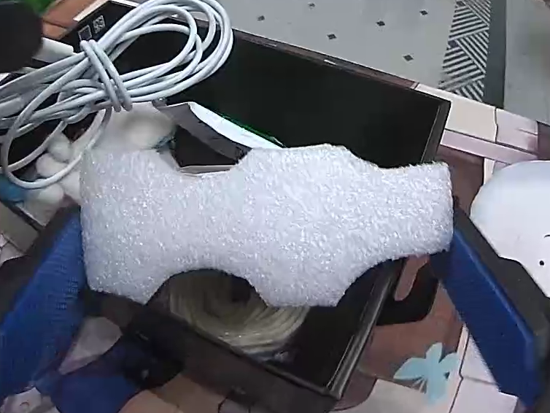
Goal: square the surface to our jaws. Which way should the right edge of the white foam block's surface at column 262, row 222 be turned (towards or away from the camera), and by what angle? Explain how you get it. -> Normal (right, down, forward): (-0.09, -0.20, -0.98)
Line between the fingertips: (1.00, 0.00, 0.03)
Result: turn it away from the camera by 6°
